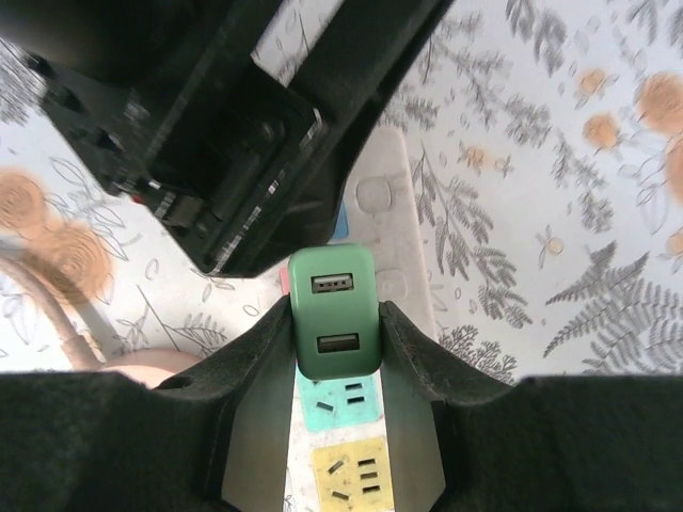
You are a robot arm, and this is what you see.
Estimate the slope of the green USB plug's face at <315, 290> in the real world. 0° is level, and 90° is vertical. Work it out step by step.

Normal (right, down, forward): [-0.04, -0.02, -1.00]
Up: [0.02, 0.01, -1.00]
Result: 4 deg

